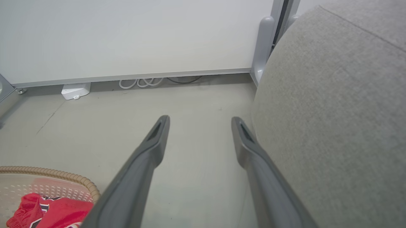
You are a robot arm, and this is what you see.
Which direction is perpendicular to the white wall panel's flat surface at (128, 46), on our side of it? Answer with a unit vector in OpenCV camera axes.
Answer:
[0.04, 0.74, -0.67]
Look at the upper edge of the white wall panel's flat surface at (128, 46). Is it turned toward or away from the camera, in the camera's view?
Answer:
toward
